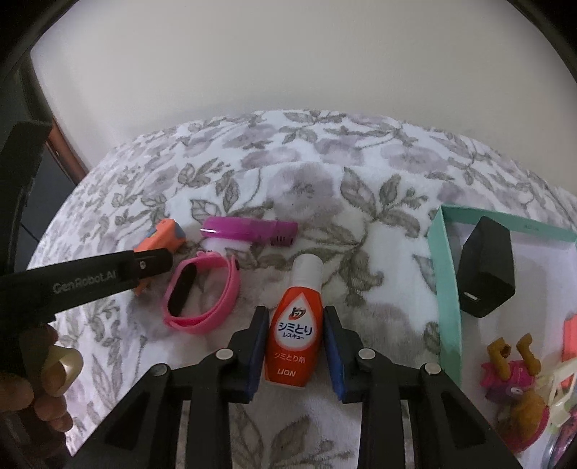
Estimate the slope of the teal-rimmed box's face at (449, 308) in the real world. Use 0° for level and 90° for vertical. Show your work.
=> Normal (right, down, forward): [-0.95, 0.03, 0.32]
Up: [-0.17, -0.59, -0.79]
Result: 84 degrees
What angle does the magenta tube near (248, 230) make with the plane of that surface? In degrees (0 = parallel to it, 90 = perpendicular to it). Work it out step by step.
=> Ends: left (200, 225); right (297, 236)
Axis, right to left (right, down, forward): [-0.94, -0.12, 0.31]
Other normal: [-0.95, 0.03, 0.32]
Result: 81 degrees
